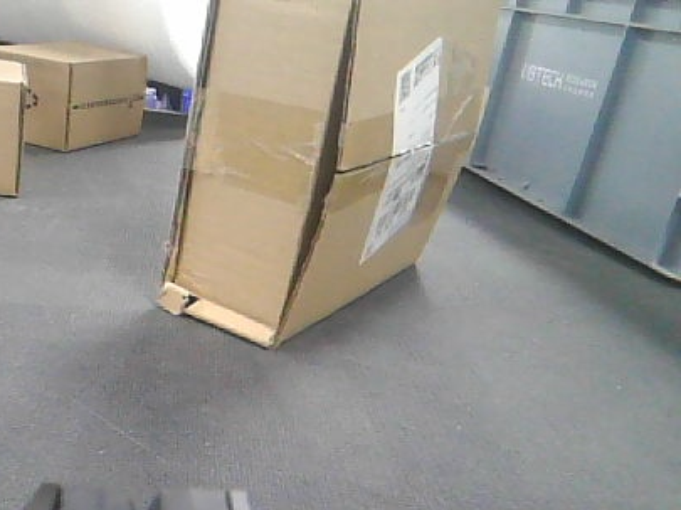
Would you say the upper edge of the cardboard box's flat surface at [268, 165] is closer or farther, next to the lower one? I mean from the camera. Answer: closer
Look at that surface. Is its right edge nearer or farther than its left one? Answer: nearer
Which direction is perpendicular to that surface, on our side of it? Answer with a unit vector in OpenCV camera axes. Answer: [-0.48, 0.24, -0.85]
